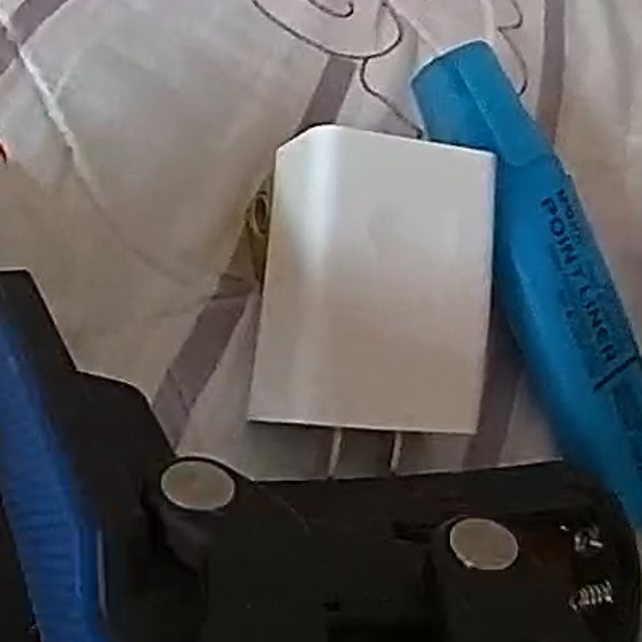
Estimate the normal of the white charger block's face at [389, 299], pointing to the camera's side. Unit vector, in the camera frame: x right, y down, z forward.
x=0.48, y=0.00, z=-0.88

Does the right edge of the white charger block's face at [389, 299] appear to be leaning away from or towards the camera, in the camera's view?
away from the camera

